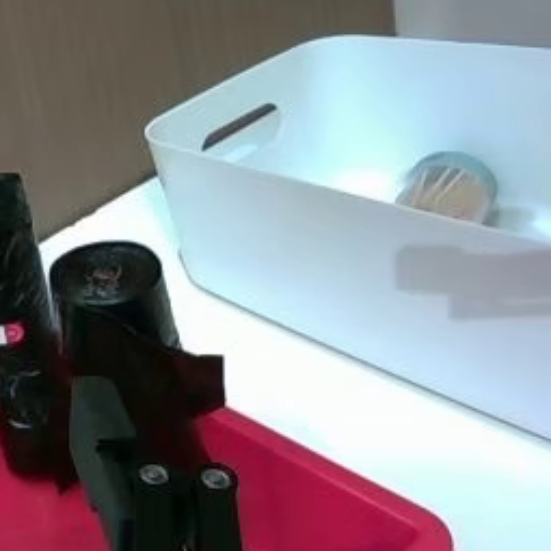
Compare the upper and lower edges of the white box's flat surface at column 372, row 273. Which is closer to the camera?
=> The upper edge
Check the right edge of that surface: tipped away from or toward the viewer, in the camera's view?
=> Toward the viewer
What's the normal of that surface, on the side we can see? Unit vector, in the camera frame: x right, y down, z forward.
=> x=-0.65, y=0.52, z=-0.56
